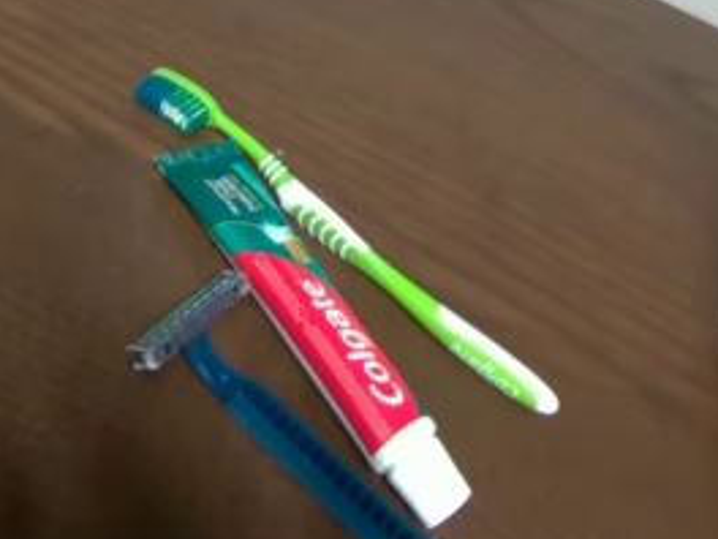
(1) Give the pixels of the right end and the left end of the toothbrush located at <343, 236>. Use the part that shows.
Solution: <549, 417> and <154, 69>
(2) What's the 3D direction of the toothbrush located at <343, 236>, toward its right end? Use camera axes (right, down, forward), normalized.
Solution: (0.75, 0.65, -0.12)
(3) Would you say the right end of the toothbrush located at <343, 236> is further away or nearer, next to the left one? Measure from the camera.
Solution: nearer
